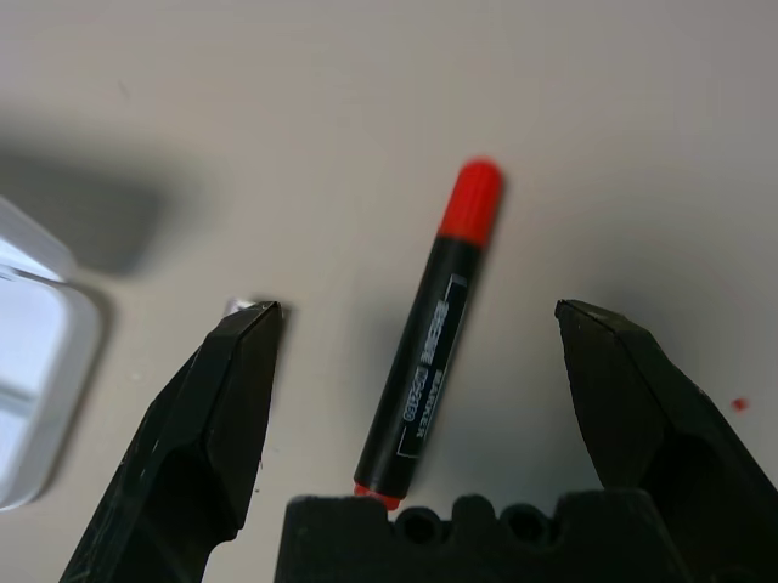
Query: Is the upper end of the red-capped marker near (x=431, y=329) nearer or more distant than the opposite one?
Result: More distant
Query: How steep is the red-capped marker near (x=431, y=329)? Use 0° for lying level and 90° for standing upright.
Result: 3 degrees
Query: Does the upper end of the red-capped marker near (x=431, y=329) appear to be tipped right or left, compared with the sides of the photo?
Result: Right
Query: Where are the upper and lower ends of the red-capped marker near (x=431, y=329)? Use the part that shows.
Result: (x=486, y=159) and (x=375, y=504)
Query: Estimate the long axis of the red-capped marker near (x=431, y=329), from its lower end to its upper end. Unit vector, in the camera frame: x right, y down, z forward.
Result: (0.32, -0.93, 0.17)
